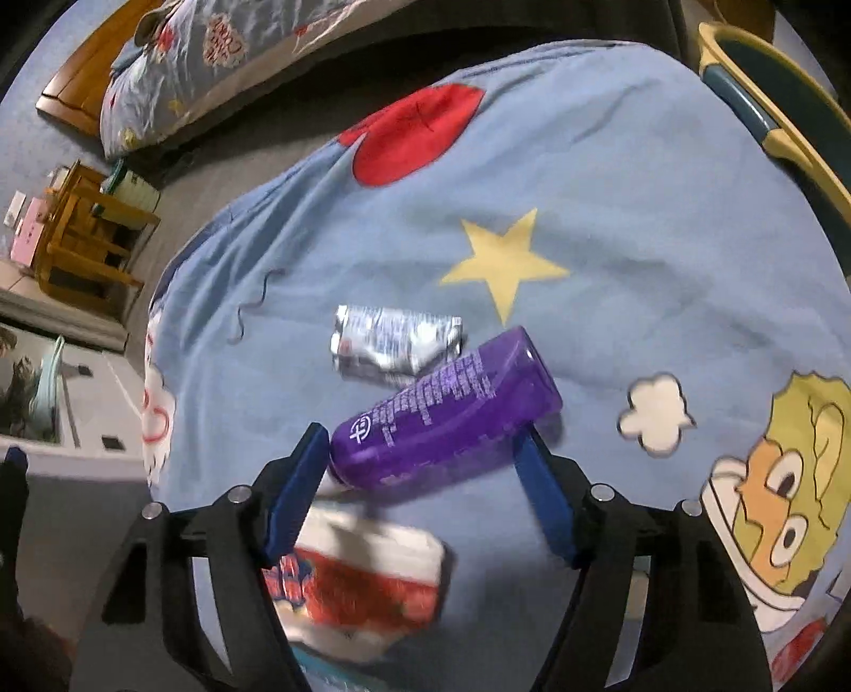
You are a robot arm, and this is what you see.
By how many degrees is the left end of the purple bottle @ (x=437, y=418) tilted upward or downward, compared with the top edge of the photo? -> downward by 27°
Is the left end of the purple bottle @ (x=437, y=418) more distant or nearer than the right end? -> more distant
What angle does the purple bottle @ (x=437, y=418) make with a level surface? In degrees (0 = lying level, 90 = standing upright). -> 0°
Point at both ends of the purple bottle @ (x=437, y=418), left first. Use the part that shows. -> (x=329, y=469) and (x=543, y=361)
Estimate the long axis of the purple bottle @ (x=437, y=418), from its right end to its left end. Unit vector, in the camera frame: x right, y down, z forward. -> [-0.84, 0.49, 0.21]
